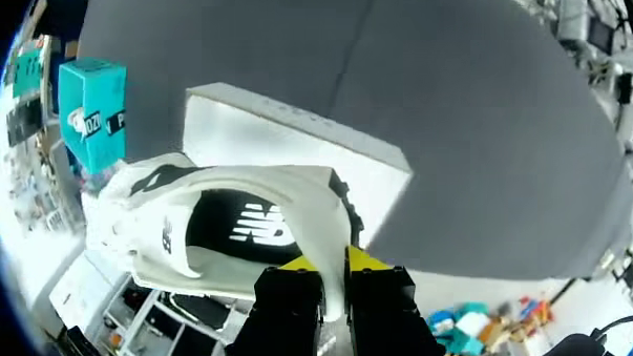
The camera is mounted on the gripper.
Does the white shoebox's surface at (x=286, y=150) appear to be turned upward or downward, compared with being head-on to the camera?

down

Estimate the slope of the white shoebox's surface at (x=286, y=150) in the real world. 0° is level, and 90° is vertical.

2°

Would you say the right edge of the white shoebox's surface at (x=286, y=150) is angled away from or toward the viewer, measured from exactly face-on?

toward

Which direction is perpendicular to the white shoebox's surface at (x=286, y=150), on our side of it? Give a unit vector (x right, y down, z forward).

x=-0.18, y=0.48, z=-0.86

